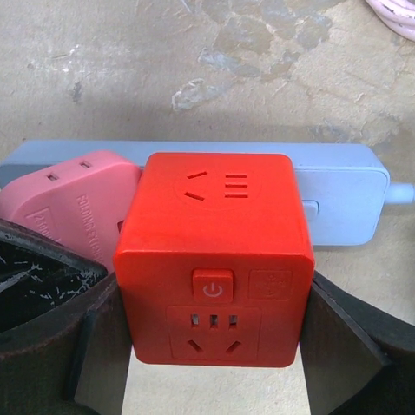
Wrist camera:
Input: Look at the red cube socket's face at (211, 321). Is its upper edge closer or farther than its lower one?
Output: Closer
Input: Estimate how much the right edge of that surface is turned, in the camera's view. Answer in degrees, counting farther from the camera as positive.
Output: -3
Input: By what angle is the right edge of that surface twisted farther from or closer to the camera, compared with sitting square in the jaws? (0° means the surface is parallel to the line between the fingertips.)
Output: Closer to the camera by 1°
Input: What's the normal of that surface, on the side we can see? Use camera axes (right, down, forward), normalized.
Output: x=-0.05, y=0.54, z=-0.84
